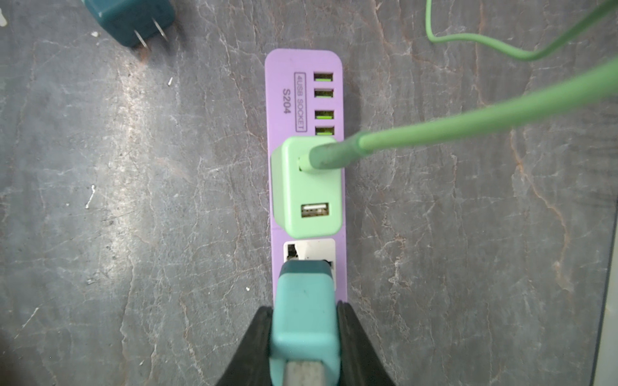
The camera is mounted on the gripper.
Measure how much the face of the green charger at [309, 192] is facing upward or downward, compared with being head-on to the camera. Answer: Downward by 5°
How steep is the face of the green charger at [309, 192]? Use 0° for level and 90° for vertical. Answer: 2°
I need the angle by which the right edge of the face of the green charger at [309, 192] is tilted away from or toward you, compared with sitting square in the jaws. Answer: Away from me by 8°
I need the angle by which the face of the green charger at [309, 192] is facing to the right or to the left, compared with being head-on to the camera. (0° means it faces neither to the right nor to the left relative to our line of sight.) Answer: To the right by 11°
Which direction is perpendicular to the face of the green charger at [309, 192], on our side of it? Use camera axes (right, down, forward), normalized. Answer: x=0.18, y=0.08, z=-0.98
